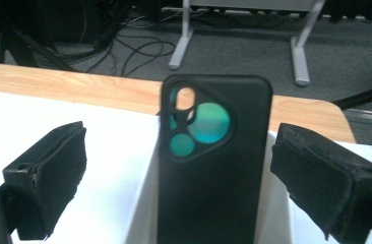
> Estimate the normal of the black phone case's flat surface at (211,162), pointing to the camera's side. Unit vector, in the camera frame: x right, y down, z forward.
[0.01, 0.20, -0.98]
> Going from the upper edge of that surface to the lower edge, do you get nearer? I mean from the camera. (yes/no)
no
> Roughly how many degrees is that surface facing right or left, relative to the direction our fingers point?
left by 7 degrees
